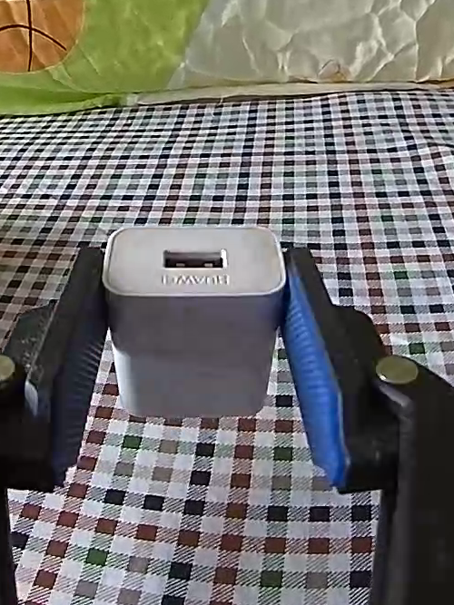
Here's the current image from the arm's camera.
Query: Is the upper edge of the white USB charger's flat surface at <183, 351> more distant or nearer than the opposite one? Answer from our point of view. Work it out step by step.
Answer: Normal (right, down, forward): (0.06, 0.72, -0.69)
Result: Nearer.
